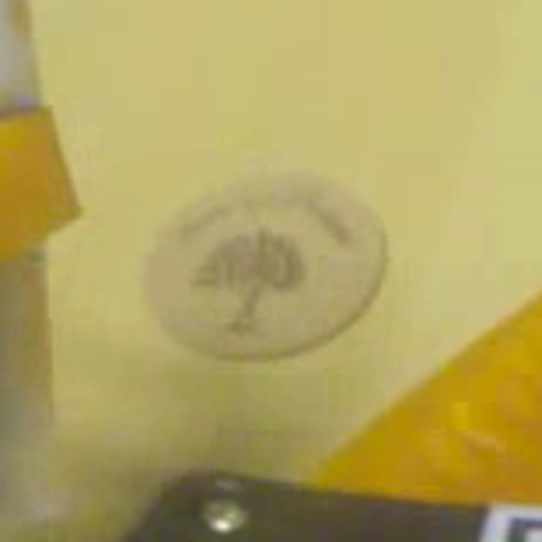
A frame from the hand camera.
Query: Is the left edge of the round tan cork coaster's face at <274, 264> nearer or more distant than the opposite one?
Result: more distant
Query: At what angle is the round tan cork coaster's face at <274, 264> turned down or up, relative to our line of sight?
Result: 36° up
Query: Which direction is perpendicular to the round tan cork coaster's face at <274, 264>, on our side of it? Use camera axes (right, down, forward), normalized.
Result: x=-0.33, y=-0.55, z=-0.77
